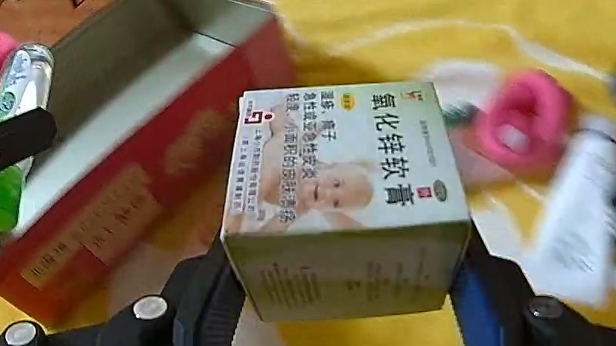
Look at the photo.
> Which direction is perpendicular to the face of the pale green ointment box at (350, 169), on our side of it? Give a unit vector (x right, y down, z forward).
(-0.12, -0.58, -0.80)
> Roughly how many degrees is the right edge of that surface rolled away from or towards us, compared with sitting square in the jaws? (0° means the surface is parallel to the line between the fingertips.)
4° towards
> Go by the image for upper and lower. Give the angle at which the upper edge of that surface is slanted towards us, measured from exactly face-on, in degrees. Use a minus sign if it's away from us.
-36
